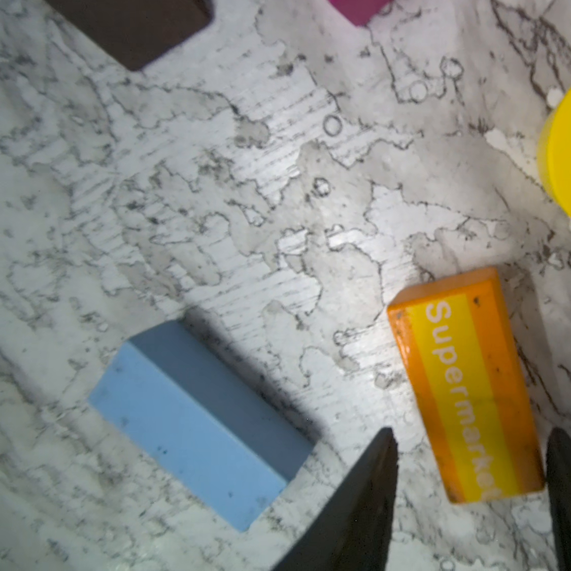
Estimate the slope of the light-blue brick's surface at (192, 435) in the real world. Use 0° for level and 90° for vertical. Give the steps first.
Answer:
Normal (right, down, forward): (-0.56, 0.30, -0.78)
Up: (-0.56, 0.30, -0.77)
Result: 0°
